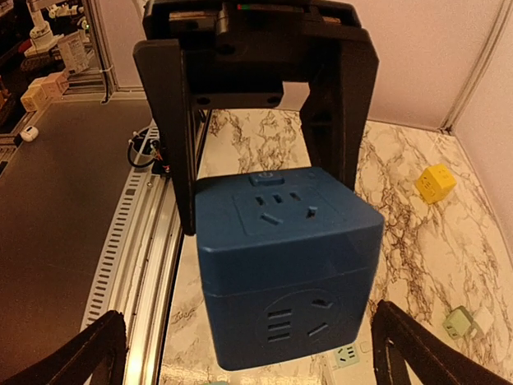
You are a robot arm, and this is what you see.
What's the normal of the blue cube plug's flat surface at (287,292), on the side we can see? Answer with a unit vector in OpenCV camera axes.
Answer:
[0.21, 0.35, -0.91]
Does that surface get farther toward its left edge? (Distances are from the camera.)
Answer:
No.
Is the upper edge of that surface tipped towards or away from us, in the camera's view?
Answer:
Towards us.
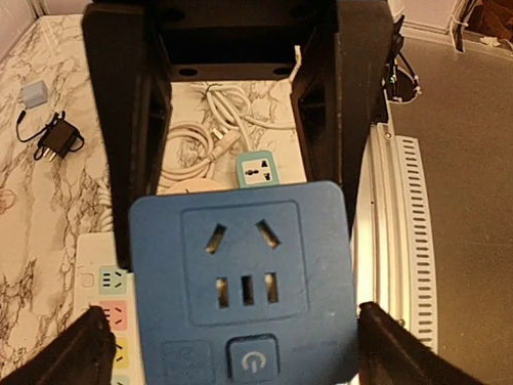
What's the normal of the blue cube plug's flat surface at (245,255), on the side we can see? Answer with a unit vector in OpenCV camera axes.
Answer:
[0.10, -0.15, -0.98]
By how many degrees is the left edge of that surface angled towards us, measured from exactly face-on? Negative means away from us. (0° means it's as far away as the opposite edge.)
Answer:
4
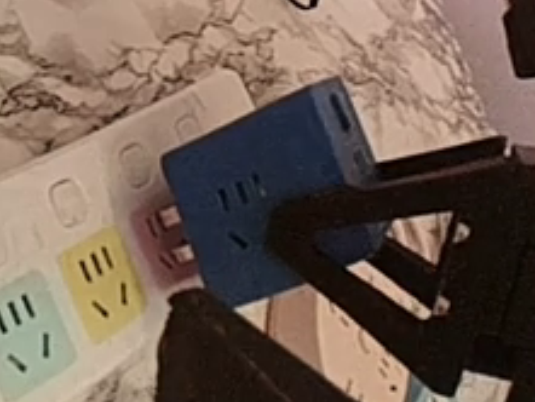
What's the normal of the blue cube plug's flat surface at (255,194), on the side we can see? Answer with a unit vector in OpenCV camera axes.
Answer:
[-0.25, 0.16, -0.95]
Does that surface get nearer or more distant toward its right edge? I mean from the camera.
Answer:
Nearer.
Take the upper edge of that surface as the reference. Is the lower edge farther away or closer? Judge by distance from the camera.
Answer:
Farther away.
